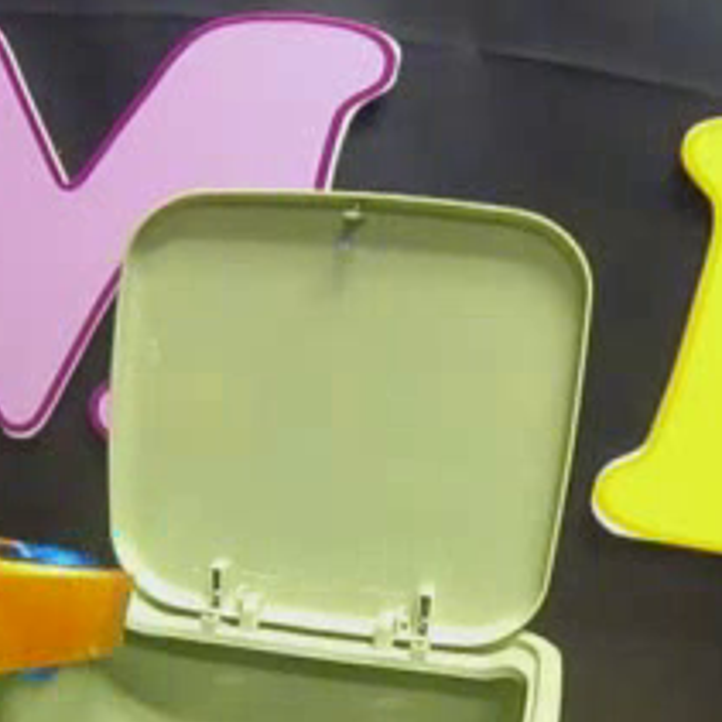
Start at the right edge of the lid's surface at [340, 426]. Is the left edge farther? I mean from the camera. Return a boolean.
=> true
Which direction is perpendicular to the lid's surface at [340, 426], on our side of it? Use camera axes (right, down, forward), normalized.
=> [-0.22, 0.06, -0.97]
